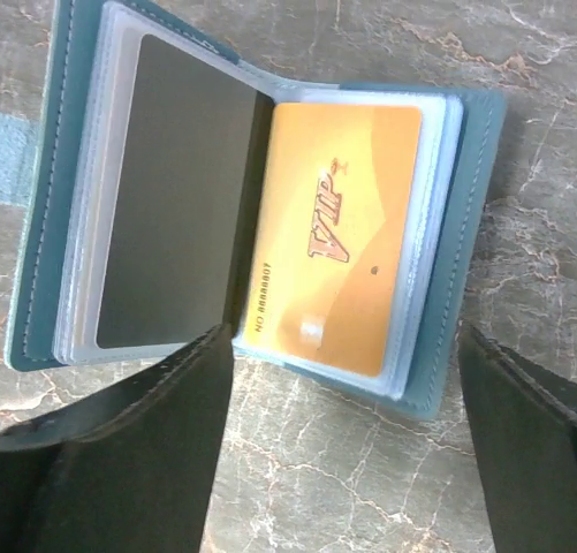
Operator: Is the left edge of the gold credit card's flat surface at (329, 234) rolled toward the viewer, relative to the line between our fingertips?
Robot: no
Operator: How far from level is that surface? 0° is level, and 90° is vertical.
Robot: 10°
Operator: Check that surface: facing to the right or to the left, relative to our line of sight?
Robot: to the left
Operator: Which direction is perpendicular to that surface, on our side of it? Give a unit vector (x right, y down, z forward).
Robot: x=-0.49, y=0.04, z=-0.87
